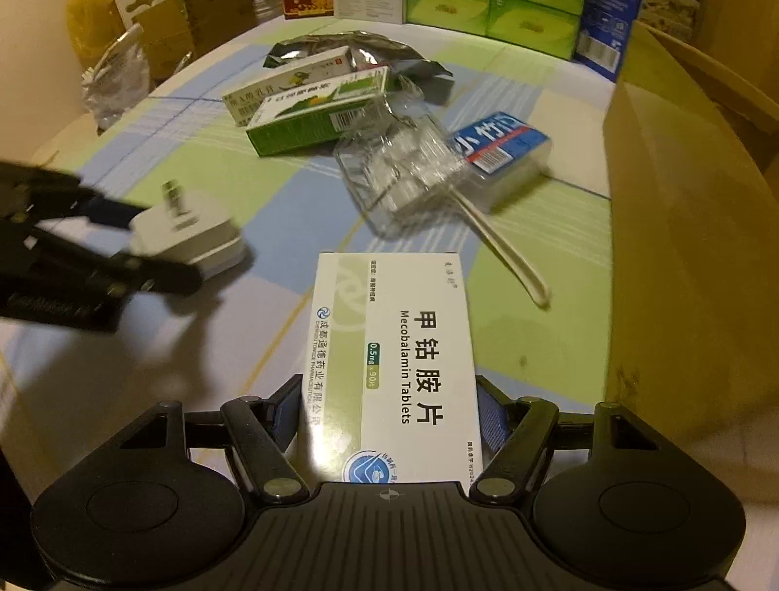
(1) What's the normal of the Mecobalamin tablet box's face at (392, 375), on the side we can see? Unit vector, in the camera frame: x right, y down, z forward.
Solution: (-0.01, -0.56, -0.83)
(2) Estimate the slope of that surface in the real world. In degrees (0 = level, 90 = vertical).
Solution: 3 degrees
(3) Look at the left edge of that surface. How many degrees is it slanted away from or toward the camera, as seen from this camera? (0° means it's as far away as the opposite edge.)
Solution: 0 degrees
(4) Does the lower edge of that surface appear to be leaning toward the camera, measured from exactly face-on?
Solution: yes
